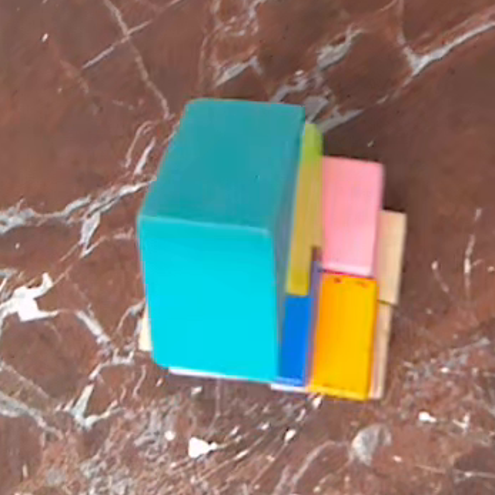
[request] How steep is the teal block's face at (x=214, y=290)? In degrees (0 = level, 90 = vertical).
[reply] 47 deg
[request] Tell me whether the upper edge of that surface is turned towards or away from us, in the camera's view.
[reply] towards
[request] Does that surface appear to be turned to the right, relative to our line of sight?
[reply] nope
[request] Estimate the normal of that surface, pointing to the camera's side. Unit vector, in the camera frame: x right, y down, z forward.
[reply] (-0.21, 0.68, -0.70)
